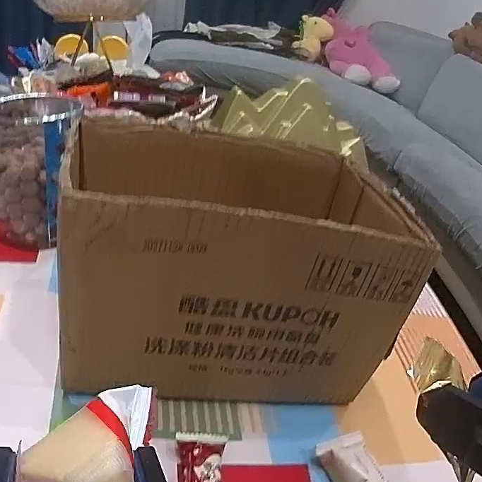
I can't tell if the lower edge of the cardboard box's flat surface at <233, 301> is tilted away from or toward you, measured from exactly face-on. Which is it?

Away.

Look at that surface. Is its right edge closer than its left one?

No.

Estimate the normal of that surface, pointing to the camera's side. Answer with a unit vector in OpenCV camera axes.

[0.21, 0.53, -0.82]

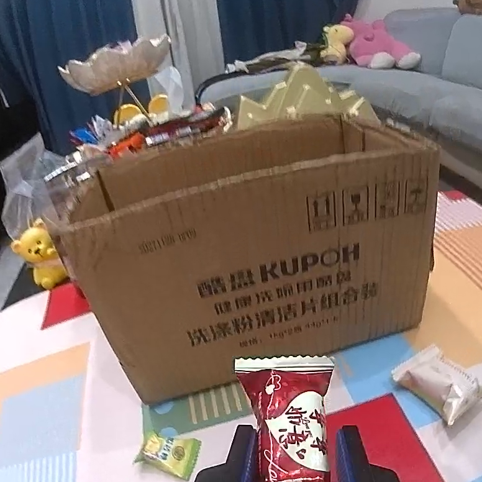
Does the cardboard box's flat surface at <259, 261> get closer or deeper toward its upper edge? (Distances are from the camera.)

Closer.

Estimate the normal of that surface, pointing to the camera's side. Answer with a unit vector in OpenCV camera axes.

[0.19, 0.44, -0.88]

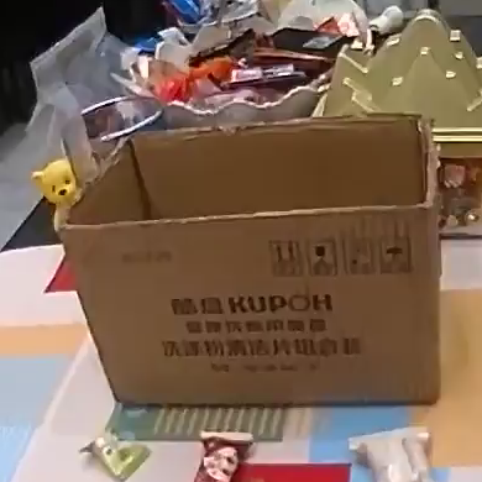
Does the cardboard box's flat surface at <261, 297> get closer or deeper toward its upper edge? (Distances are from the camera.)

Closer.

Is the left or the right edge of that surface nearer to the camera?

Right.

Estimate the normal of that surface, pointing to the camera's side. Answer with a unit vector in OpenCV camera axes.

[-0.20, 0.53, -0.82]

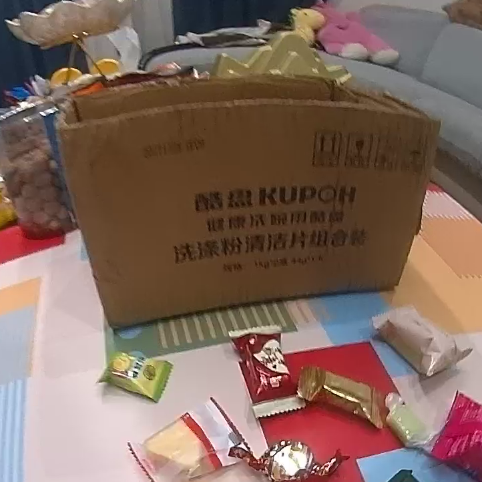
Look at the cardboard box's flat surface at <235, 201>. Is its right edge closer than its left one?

No.

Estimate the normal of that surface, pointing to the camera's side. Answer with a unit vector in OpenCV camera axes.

[0.27, 0.50, -0.82]

